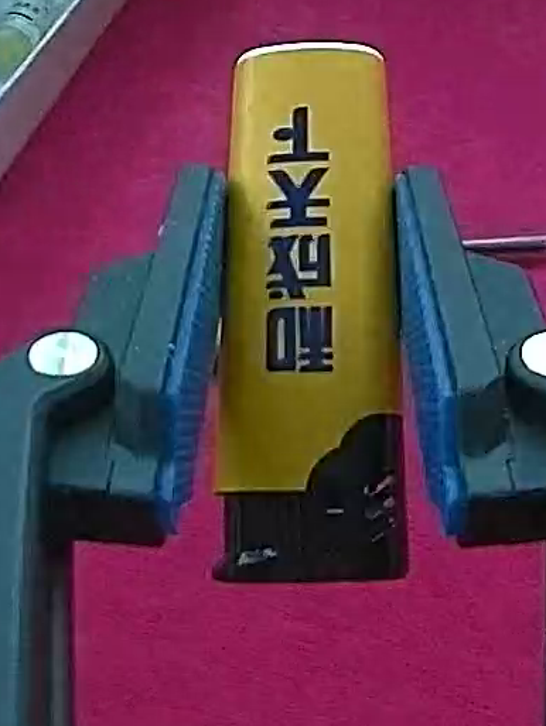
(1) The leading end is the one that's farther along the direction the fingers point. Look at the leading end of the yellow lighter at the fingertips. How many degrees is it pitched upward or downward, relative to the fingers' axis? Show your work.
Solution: Ends: upper (306,43); lower (311,582)
Axis, lower to upper (right, down, forward): [0.01, -0.98, 0.18]
Fingers: [0.03, -0.66, 0.75]
Result: Upward by 38 degrees.
